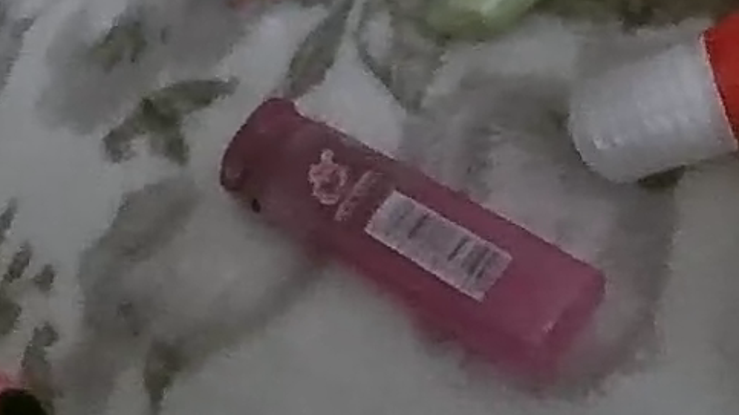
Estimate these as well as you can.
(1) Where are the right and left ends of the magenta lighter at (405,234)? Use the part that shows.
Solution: (577,337) and (235,133)
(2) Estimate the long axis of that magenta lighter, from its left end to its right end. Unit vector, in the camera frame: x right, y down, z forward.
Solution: (0.67, 0.40, -0.63)
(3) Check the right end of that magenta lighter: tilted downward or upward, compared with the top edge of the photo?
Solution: Downward.
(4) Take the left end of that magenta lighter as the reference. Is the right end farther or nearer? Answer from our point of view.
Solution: Nearer.
